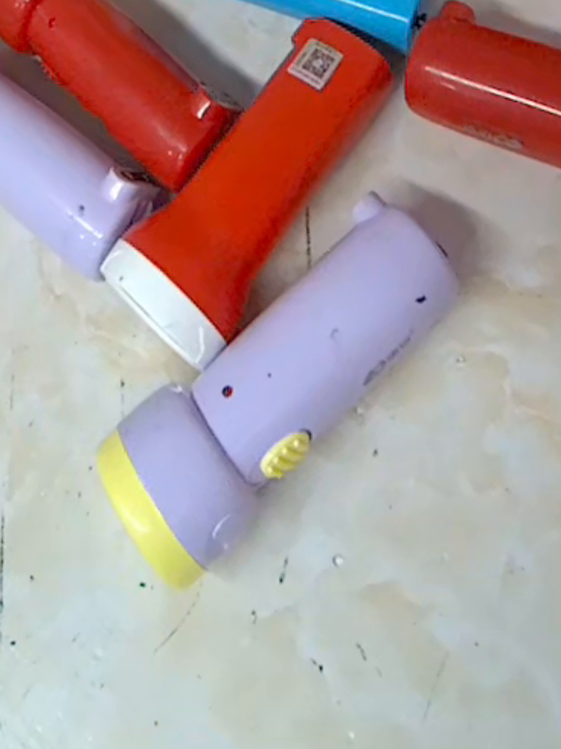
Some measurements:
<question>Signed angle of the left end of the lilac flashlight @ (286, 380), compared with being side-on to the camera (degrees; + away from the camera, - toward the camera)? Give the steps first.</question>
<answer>Ends: left (128, 532); right (432, 240)
Axis, right to left (right, down, forward): [-0.77, 0.63, -0.04]
Result: -2</answer>
